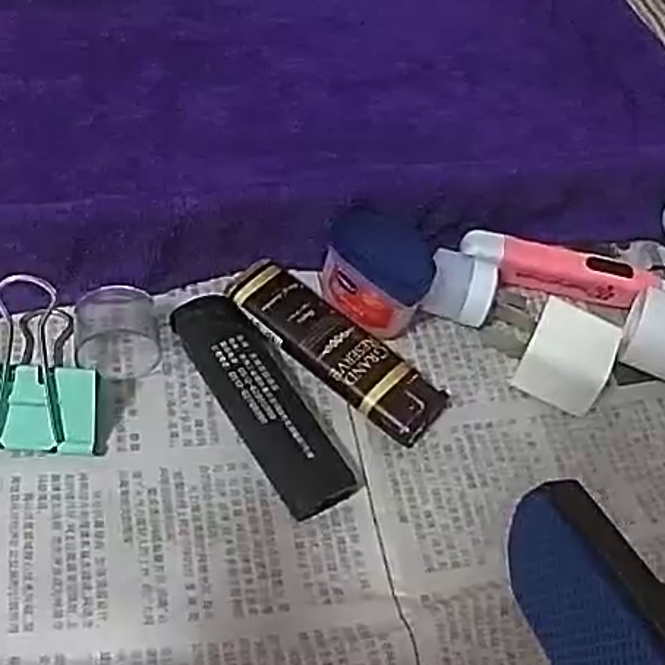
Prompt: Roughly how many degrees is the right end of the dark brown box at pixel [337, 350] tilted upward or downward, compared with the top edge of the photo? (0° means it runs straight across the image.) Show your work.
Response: Ends: right [432, 427]; left [240, 274]
Result: 39° down.

